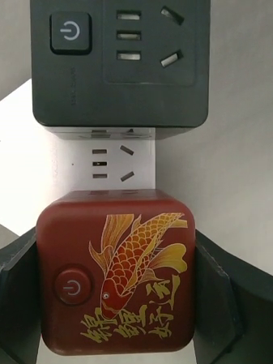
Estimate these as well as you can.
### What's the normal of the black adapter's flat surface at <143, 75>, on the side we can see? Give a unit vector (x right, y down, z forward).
(0.11, 0.08, -0.99)

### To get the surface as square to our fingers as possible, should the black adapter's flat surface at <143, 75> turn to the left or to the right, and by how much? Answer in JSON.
{"turn": "left", "degrees": 5}

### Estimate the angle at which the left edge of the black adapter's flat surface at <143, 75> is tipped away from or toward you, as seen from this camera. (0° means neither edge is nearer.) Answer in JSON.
{"direction": "toward", "degrees": 8}

